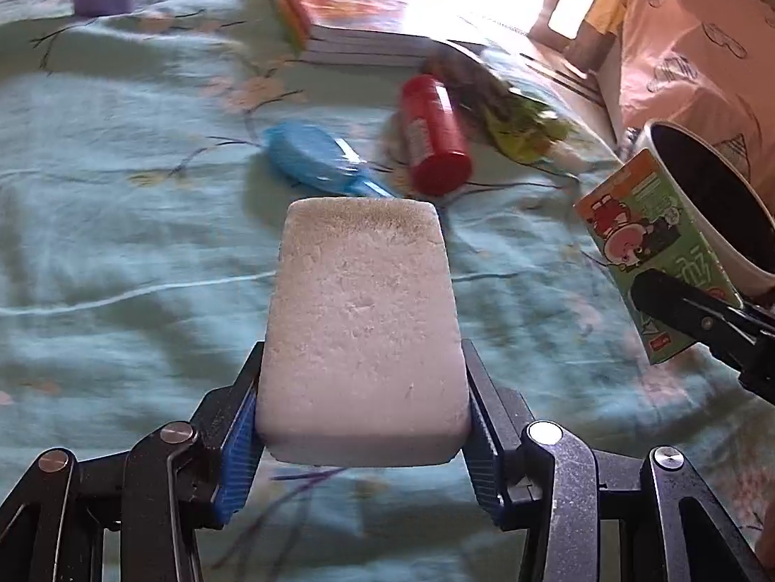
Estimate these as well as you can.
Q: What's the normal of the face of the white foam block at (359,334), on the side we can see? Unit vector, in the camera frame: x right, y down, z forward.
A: [0.06, -0.60, -0.80]
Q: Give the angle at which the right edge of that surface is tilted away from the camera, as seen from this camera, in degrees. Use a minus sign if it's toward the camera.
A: 0
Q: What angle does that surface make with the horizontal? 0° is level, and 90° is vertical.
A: 12°
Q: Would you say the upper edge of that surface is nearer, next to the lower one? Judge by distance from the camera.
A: No
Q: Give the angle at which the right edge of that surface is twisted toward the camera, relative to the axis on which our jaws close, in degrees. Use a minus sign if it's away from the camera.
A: 0
